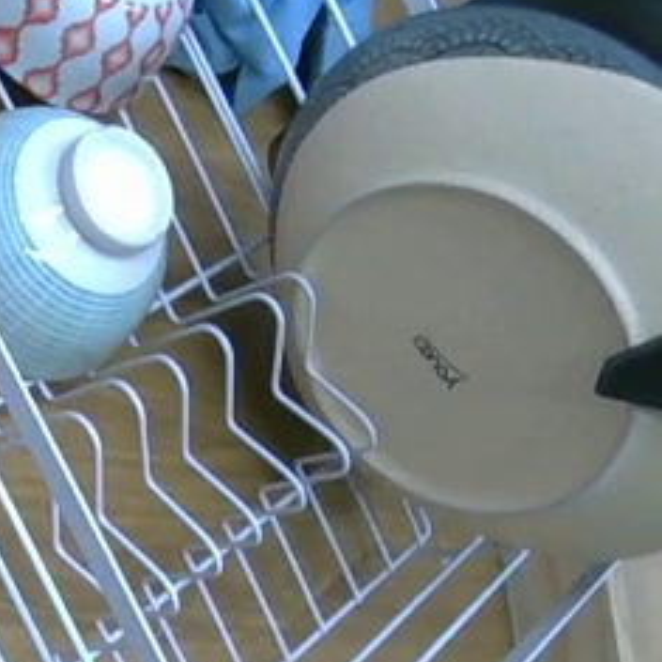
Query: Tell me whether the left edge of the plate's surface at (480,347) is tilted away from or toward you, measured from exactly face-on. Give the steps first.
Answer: Normal (right, down, forward): [-0.58, 0.40, -0.71]
Result: away from me
